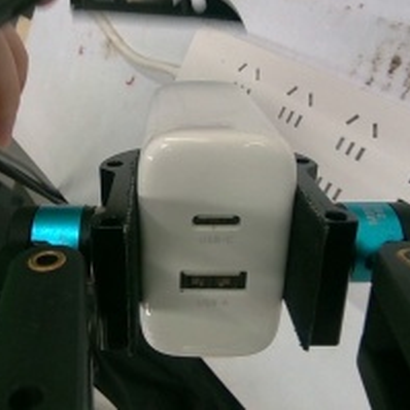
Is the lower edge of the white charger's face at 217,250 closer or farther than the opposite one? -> Farther.
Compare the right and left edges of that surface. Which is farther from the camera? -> Right.
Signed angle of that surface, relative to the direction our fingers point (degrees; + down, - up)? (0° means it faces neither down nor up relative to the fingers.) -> 0
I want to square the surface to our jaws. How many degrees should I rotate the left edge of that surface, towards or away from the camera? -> 0°.
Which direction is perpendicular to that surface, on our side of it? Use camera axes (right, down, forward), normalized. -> [0.10, 0.40, -0.91]
